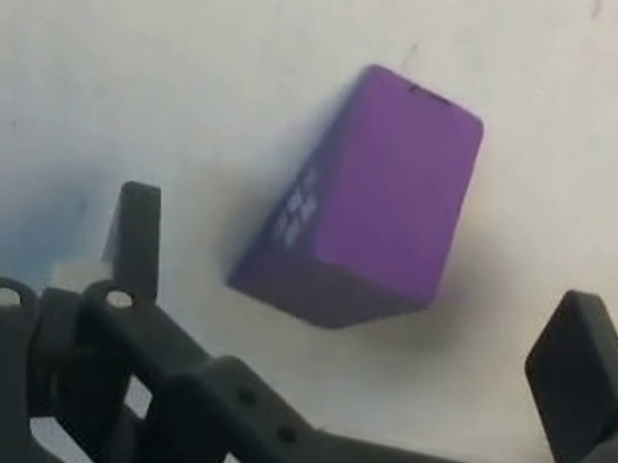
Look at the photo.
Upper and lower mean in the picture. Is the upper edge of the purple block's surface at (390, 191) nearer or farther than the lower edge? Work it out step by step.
Normal (right, down, forward): [0.43, -0.15, -0.89]
Result: Farther.

